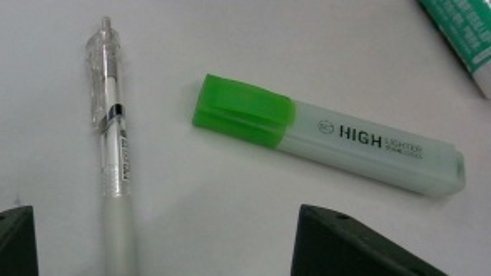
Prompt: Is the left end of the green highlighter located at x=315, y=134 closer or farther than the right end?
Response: closer

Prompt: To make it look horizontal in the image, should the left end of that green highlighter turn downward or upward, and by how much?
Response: turn it downward by 18 degrees

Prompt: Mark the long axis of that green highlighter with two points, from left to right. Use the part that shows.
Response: x=198, y=97 and x=466, y=181

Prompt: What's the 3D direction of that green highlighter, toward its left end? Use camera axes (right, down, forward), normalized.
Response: (-0.93, -0.32, -0.20)

